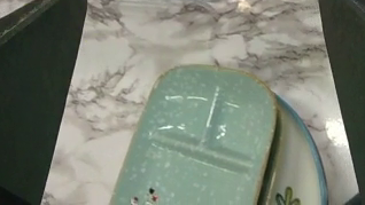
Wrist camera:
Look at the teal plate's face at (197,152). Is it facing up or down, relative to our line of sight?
up

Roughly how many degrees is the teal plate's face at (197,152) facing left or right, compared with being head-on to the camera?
32 deg left

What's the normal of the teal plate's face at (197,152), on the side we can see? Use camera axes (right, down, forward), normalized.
x=-0.55, y=-0.25, z=-0.80

